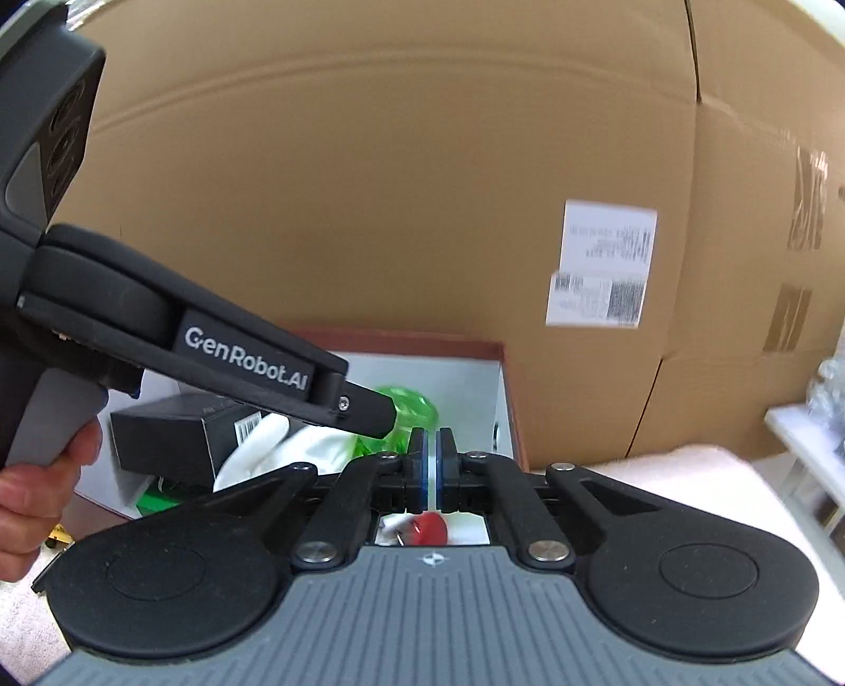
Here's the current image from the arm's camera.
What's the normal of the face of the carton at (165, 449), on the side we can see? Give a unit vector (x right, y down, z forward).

(-0.11, 0.01, -0.99)

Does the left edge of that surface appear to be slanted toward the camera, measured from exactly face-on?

no

